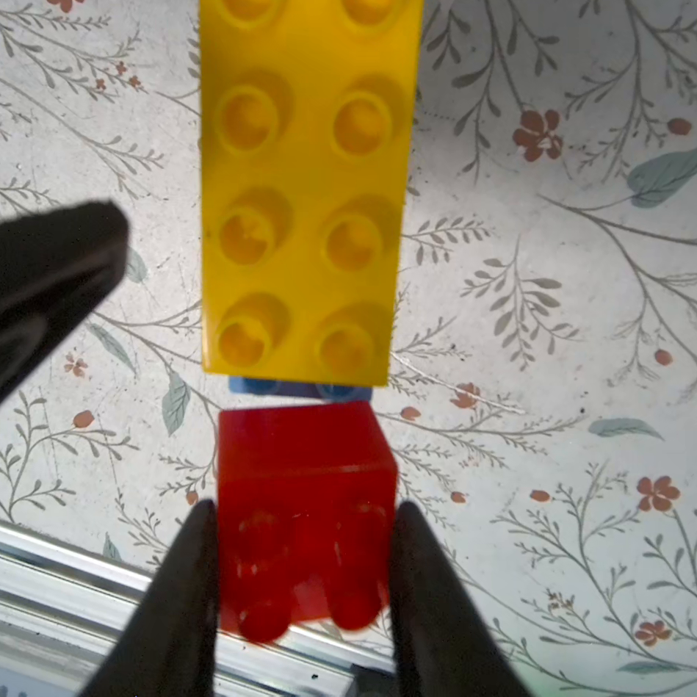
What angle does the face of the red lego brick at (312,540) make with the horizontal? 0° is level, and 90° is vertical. 16°
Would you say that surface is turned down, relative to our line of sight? yes
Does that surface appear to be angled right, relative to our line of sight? yes
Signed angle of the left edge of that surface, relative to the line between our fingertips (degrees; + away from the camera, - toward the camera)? -11
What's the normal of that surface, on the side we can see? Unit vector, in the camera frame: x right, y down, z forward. [0.25, 0.31, -0.92]
